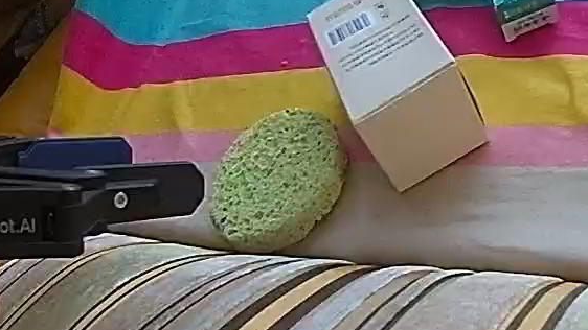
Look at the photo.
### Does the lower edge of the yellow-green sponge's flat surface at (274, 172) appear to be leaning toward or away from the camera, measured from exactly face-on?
toward

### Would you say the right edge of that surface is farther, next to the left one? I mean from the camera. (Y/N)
N

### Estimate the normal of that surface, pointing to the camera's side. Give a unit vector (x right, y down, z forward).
[-0.50, -0.59, -0.64]

